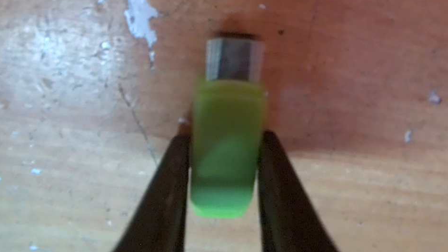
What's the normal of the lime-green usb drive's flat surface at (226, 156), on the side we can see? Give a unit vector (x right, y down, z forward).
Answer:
[0.03, 0.55, -0.84]
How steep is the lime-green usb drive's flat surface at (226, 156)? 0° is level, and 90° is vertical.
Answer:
9°
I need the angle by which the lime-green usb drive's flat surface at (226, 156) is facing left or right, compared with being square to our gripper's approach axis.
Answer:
right by 2°
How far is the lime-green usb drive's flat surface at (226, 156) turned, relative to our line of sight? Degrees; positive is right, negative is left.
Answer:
3
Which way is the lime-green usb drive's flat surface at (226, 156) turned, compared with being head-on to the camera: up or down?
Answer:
down
